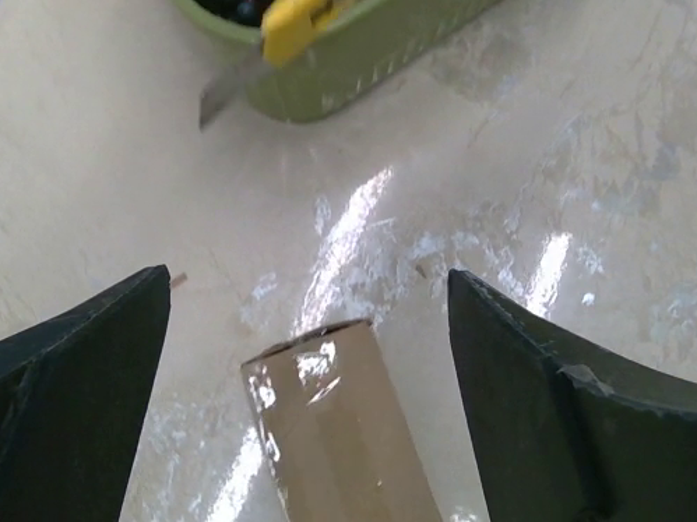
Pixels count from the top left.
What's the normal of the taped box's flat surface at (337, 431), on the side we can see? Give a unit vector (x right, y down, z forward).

x=0.04, y=-0.23, z=-0.97

